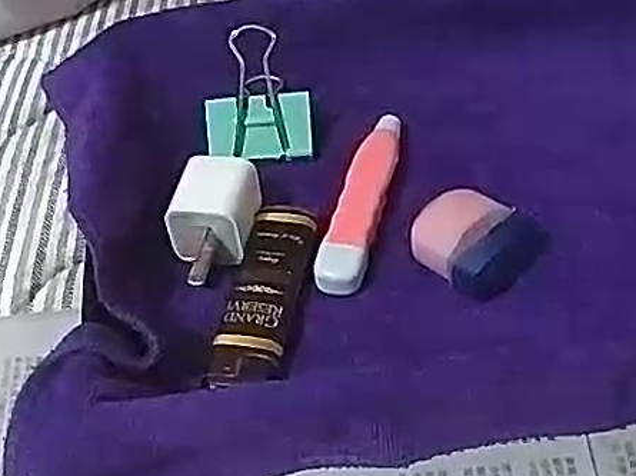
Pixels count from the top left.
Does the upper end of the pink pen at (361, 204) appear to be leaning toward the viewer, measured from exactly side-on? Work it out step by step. Ends: upper (392, 114); lower (330, 295)
Axis, lower to upper (right, down, forward): x=0.26, y=-0.72, z=0.65
Result: No
